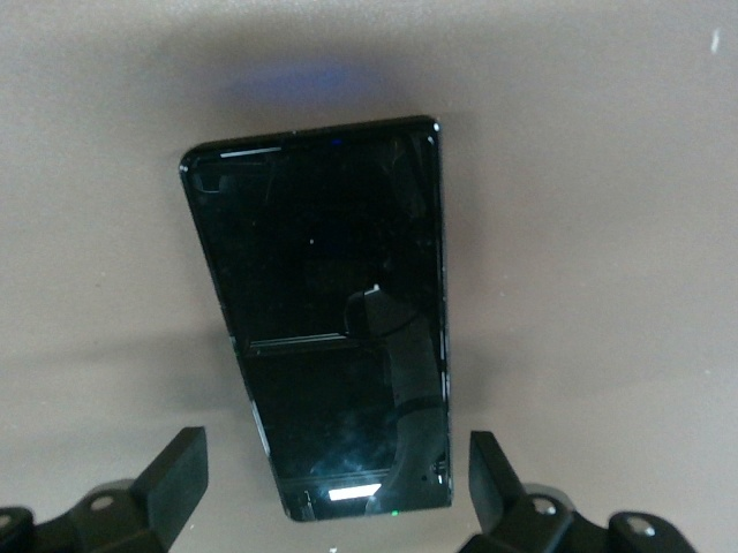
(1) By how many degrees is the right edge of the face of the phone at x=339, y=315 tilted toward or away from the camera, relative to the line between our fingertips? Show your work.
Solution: Normal (right, down, forward): (0.05, 0.46, -0.89)
Line between the fingertips: (1.00, -0.01, 0.00)
Result: Away by 2°
